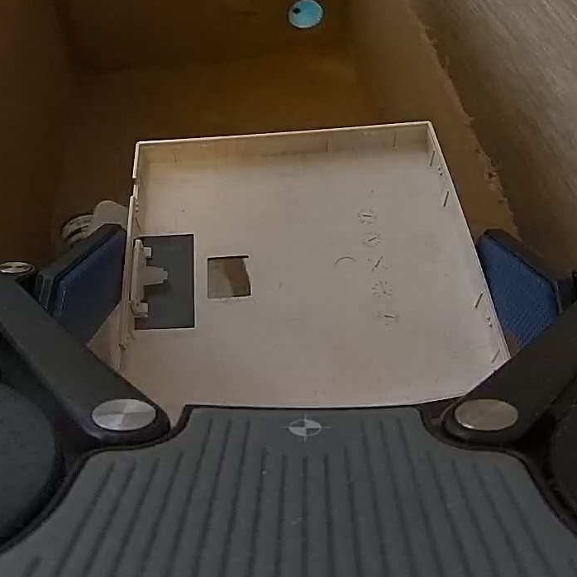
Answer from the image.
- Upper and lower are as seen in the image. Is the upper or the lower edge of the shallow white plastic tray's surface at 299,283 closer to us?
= The lower edge.
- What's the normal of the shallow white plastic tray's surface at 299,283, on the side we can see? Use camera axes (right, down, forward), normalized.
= x=-0.02, y=-0.46, z=-0.89
